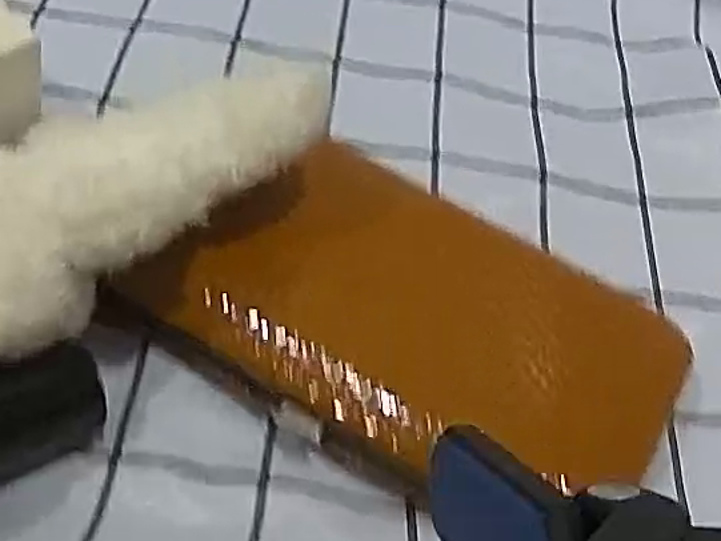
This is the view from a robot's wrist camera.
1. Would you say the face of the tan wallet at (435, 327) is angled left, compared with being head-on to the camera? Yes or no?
No
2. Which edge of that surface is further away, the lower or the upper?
The upper edge
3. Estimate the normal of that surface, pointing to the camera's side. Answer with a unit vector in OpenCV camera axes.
(0.18, -0.60, -0.78)
